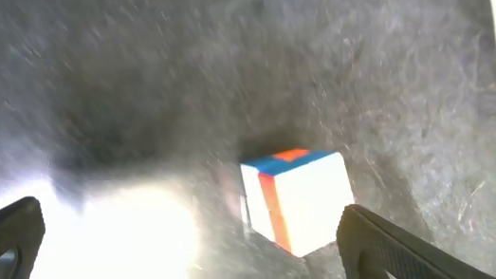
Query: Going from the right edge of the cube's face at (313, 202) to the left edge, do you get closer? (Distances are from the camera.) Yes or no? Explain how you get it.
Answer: Normal (right, down, forward): (0.41, 0.01, -0.91)
Result: Yes
